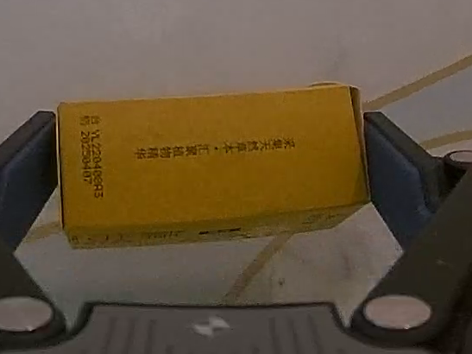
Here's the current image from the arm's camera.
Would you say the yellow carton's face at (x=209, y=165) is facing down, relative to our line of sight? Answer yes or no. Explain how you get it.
Normal (right, down, forward): (0.14, -0.16, -0.98)
Result: no
